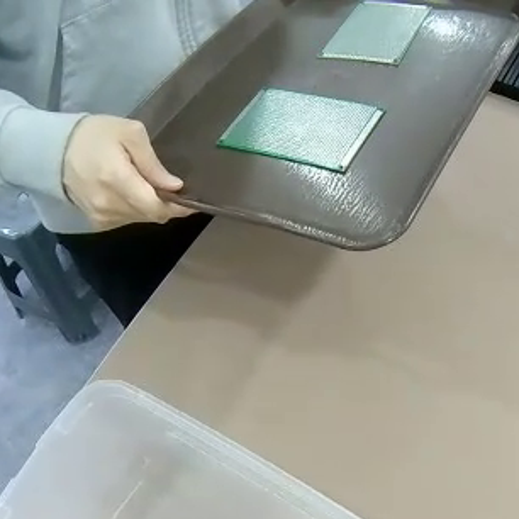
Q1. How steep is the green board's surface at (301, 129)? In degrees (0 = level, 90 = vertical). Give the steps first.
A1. Normal (right, down, forward): [-0.27, -0.60, -0.75]
Up: [-0.12, -0.61, -0.78]
Result: 9°

